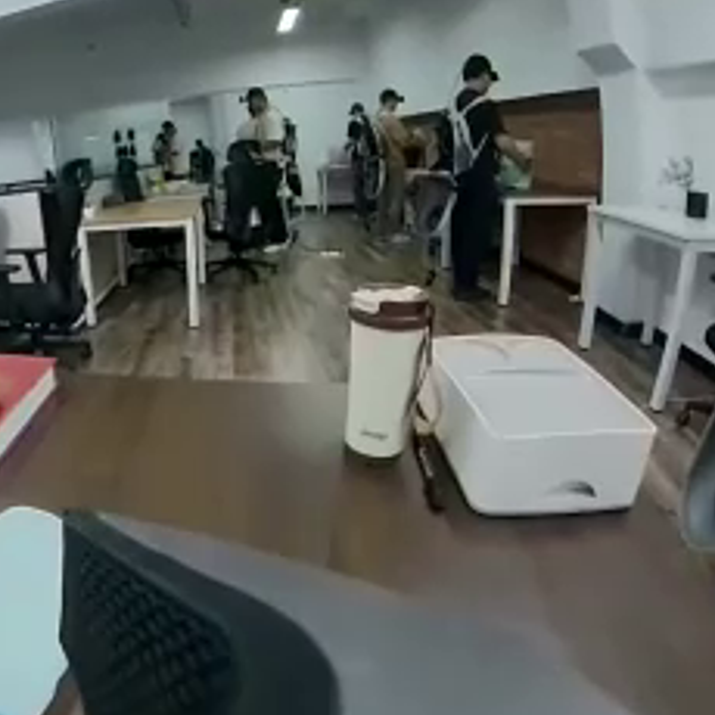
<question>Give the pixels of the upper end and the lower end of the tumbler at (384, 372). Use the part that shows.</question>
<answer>(389, 286) and (373, 458)</answer>
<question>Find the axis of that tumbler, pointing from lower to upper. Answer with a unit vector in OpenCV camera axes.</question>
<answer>[0.05, -0.91, -0.42]</answer>
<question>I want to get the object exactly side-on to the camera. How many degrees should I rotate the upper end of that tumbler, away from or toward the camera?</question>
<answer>turn it away from the camera by 27°</answer>
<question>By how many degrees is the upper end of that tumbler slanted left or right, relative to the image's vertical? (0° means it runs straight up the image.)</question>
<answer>right by 5°</answer>
